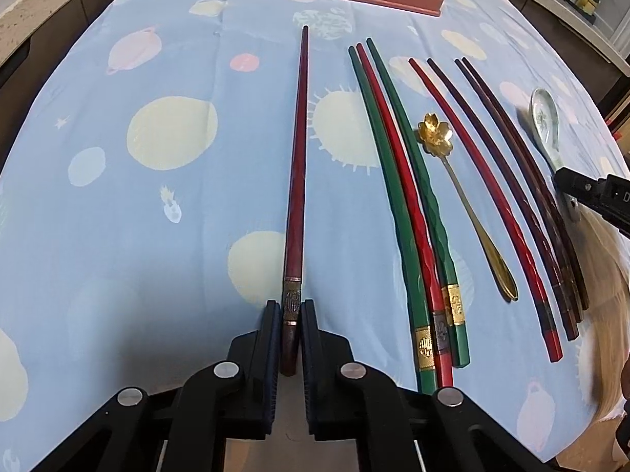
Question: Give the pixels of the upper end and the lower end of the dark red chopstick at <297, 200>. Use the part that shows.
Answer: <305, 25> and <287, 376>

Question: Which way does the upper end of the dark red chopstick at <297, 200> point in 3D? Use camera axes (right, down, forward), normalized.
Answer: x=0.02, y=-0.91, z=0.41

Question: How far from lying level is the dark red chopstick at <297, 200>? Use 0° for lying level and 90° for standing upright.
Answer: 1 degree.

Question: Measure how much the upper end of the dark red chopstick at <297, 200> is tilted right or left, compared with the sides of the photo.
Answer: 3 degrees right.

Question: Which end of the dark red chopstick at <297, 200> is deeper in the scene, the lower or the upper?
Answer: Upper.

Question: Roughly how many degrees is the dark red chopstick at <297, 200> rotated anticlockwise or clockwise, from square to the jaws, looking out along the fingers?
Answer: 4 degrees clockwise.

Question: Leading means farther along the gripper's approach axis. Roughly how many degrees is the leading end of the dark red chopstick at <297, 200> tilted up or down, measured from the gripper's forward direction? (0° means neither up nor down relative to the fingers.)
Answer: 49 degrees up.

